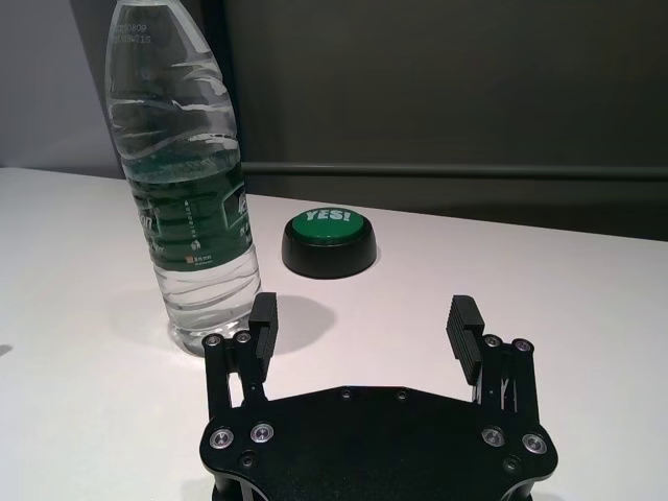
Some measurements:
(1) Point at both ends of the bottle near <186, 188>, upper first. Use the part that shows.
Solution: <145, 0> and <221, 348>
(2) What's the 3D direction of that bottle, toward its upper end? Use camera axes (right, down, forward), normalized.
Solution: (-0.05, -0.89, -0.46)
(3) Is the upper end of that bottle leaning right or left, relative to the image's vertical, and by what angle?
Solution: 12 degrees left
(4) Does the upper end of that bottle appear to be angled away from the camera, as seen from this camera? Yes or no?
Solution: no
